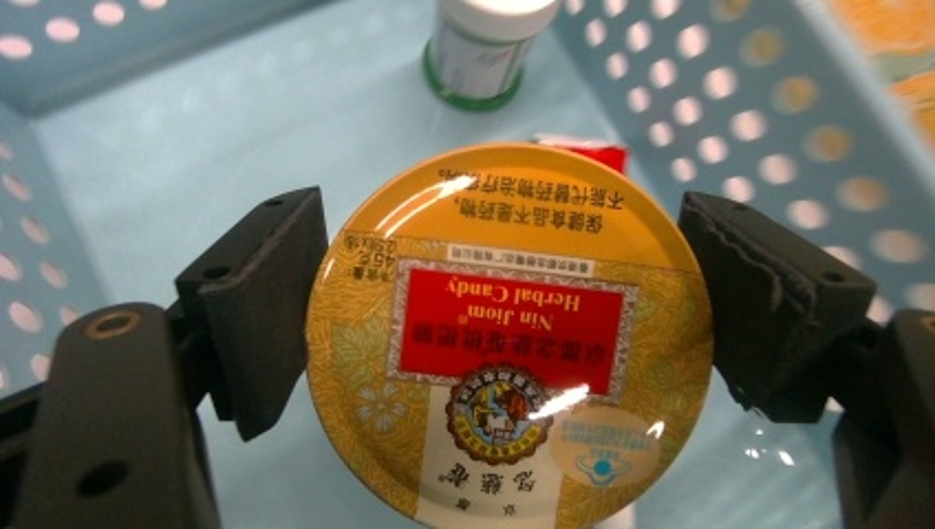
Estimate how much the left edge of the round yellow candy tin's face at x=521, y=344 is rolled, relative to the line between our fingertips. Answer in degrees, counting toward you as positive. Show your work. Normal (right, down, forward): [-0.01, 0.00, -1.00]
Line between the fingertips: [1.00, 0.00, 0.00]
Result: 0
